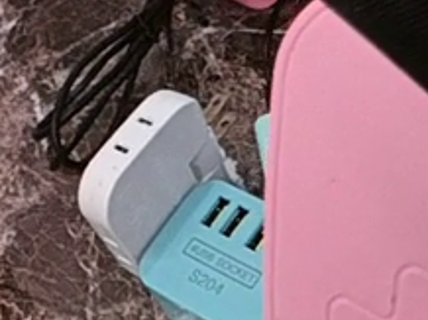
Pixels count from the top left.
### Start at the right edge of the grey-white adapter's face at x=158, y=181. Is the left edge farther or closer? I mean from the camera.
closer

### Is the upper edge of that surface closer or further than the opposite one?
closer

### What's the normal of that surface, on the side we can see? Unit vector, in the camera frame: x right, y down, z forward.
[0.71, 0.32, -0.63]

